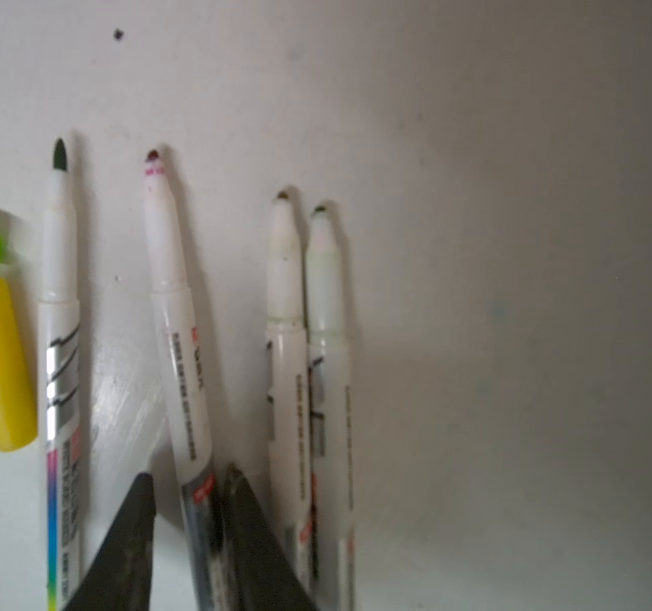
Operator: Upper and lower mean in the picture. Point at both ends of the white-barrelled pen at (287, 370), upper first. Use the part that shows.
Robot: (284, 192) and (292, 588)
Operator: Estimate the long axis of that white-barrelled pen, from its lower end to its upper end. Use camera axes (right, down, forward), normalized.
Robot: x=-0.01, y=-0.99, z=-0.12
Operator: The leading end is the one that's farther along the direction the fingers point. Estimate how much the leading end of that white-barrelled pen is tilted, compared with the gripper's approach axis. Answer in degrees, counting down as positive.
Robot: -68
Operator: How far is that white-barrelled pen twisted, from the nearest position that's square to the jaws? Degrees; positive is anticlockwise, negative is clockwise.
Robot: 3
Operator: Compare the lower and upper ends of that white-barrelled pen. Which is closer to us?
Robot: upper
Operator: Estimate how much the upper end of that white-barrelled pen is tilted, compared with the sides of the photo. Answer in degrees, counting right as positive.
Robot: -1
